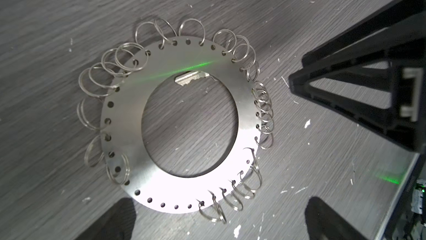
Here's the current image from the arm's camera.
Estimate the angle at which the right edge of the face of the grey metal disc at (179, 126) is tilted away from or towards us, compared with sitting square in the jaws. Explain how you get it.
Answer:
Normal (right, down, forward): (0.40, 0.03, -0.92)
Line between the fingertips: (1.00, 0.00, -0.02)
Result: away by 24 degrees
